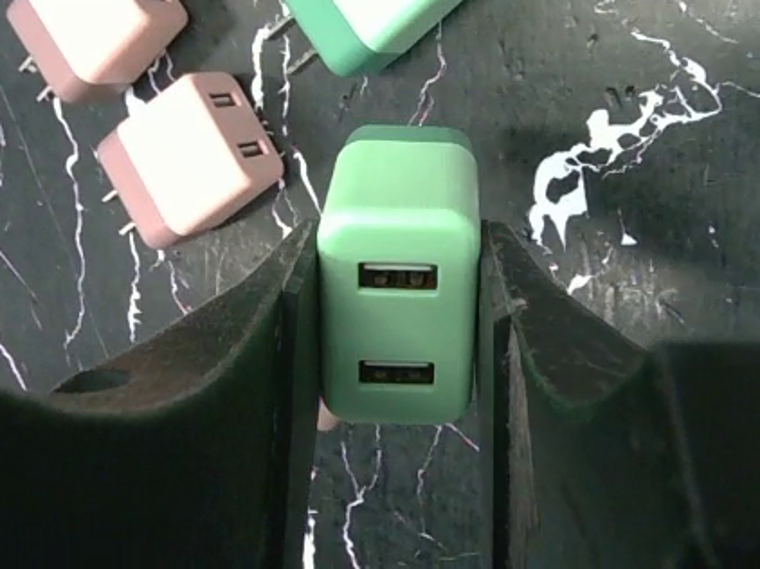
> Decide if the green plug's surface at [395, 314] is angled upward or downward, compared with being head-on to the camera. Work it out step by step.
Normal (right, down, forward): [-0.07, 0.47, -0.88]
Result: down
